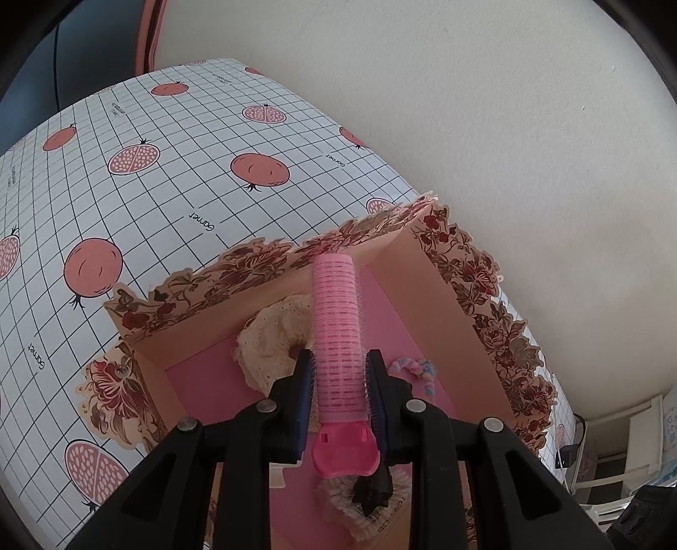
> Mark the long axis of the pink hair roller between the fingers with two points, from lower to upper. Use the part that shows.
(348, 478) and (331, 253)
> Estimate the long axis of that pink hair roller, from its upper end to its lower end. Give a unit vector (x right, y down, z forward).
(0.07, 0.89, -0.44)
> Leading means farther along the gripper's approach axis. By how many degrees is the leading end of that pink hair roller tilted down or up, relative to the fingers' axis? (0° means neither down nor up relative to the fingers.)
52 degrees up.
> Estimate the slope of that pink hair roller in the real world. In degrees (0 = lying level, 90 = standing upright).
0 degrees.
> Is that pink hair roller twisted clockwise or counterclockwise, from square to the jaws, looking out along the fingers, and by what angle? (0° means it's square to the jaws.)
5 degrees counterclockwise.
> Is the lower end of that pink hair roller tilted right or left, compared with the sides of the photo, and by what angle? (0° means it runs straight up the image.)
4 degrees right.
